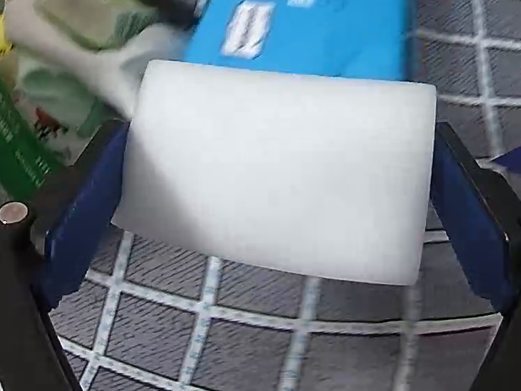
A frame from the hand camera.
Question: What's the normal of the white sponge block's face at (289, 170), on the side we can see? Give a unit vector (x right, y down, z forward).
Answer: x=-0.18, y=0.01, z=-0.98

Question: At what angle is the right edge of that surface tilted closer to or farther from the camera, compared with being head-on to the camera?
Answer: 7 degrees closer to the camera.

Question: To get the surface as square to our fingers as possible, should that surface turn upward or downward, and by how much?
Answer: Turn it 39 degrees downward.

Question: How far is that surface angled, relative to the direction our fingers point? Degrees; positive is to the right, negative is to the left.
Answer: -11

